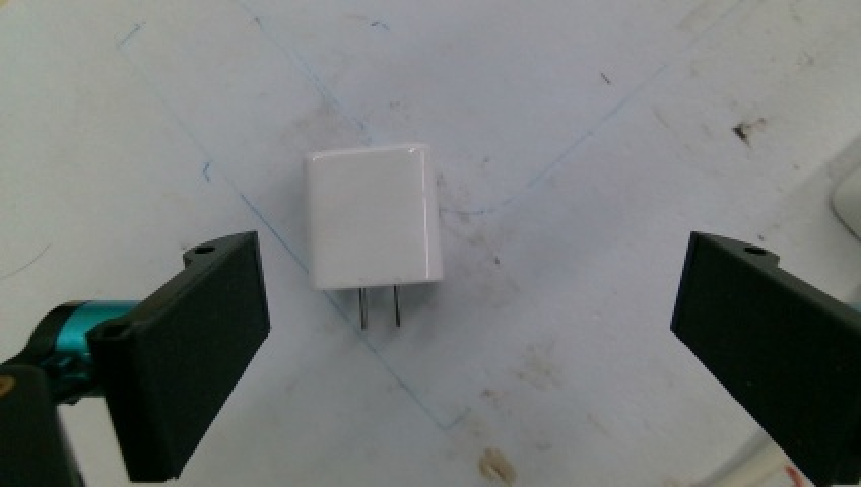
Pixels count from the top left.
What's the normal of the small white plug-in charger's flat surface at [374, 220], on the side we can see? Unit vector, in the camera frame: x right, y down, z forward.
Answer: x=-0.06, y=-0.08, z=-1.00
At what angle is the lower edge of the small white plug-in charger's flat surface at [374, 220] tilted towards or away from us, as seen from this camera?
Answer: 7 degrees towards.
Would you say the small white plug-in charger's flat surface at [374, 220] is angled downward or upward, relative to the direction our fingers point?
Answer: Up.
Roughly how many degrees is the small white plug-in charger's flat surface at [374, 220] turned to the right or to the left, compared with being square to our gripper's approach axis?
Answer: 4 degrees left.
